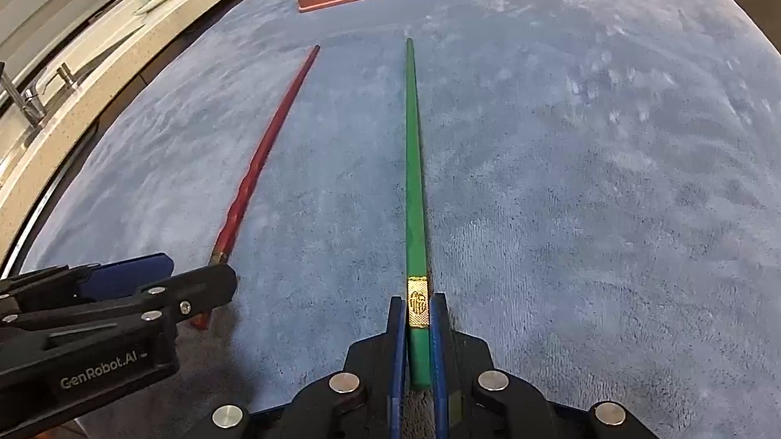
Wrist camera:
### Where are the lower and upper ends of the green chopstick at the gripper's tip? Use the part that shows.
<421, 389> and <409, 37>

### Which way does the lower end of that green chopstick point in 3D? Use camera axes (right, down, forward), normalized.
(-0.01, 0.79, -0.62)

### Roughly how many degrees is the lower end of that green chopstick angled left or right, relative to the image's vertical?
2 deg right.

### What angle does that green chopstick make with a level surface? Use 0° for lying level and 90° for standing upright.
2 deg.

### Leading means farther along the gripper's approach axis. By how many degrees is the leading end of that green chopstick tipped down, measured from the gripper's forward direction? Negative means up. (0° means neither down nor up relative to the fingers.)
-37

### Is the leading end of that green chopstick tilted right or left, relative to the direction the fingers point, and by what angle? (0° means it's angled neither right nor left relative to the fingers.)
2 deg left.

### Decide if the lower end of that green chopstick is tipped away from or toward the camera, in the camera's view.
Toward.

